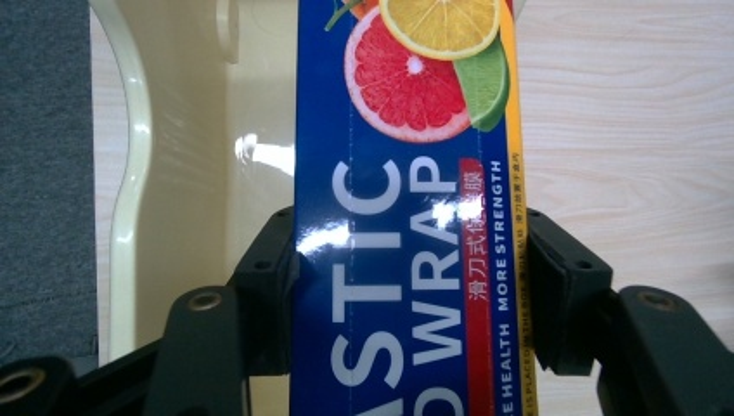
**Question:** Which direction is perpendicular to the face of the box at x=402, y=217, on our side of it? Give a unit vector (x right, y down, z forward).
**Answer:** x=0.04, y=-0.14, z=-0.99

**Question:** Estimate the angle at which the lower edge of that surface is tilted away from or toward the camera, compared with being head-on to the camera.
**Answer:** 7° toward

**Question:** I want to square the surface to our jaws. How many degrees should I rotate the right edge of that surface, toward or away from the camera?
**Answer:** turn it 2° toward the camera

